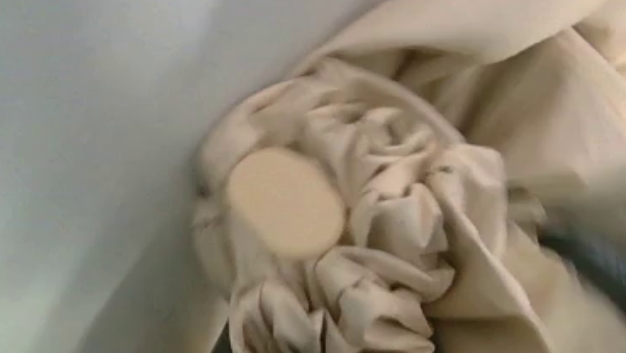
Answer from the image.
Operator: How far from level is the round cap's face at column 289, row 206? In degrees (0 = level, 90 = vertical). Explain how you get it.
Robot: Normal (right, down, forward): [0.20, -0.33, -0.92]
Up: [0.73, 0.54, -0.41]
Result: 70°
